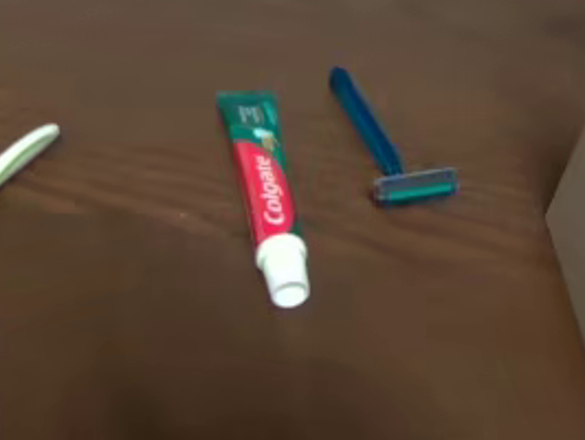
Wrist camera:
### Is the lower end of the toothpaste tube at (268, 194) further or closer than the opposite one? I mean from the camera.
Closer.

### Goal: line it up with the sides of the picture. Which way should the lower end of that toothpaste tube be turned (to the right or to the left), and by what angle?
Turn it 12° left.

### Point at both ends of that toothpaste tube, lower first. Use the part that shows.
(292, 307) and (244, 87)

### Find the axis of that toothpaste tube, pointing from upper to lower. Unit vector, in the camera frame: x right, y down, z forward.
(0.18, 0.71, -0.68)

